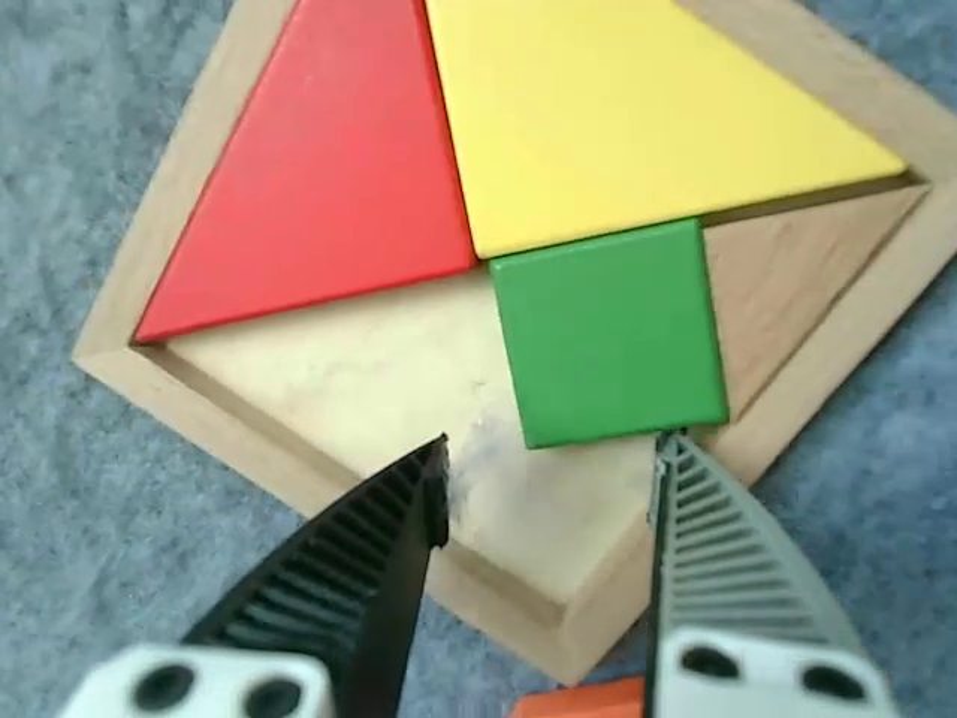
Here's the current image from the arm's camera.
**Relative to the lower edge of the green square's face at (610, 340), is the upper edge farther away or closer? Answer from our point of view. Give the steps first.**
Normal (right, down, forward): x=-0.15, y=0.22, z=-0.96
Result: closer

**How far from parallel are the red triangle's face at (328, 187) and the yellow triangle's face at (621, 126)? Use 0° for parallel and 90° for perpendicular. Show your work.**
Normal (right, down, forward): x=-0.16, y=0.20, z=-0.97
Other normal: x=-0.15, y=0.19, z=-0.97
Result: 1 deg

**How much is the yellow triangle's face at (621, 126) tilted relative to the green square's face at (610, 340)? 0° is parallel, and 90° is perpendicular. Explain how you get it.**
Normal (right, down, forward): x=-0.15, y=0.19, z=-0.97
Other normal: x=-0.15, y=0.22, z=-0.96
Result: 2 deg

